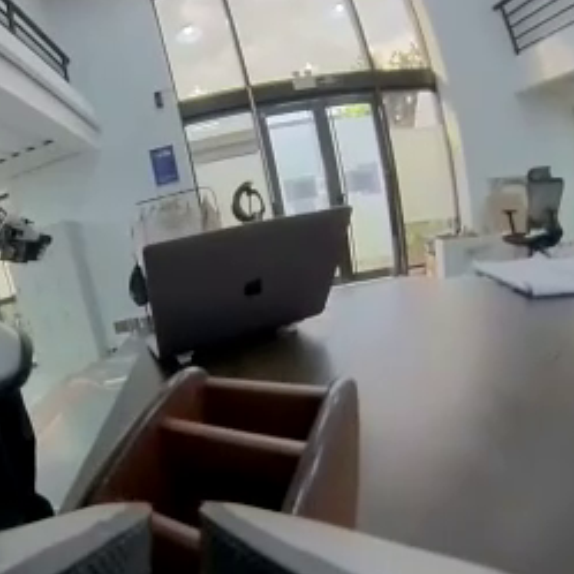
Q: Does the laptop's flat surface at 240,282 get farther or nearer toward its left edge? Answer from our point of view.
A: nearer
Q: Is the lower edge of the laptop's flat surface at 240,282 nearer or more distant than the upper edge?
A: more distant
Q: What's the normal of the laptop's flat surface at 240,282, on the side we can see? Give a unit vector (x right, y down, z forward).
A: x=0.50, y=0.61, z=-0.62
